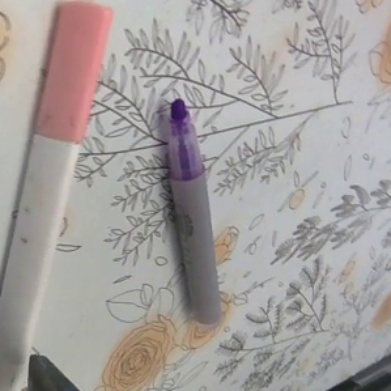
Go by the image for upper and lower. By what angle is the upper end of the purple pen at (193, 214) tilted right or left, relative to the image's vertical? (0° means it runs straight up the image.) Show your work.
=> Ends: upper (177, 100); lower (208, 325)
Result: 8° left
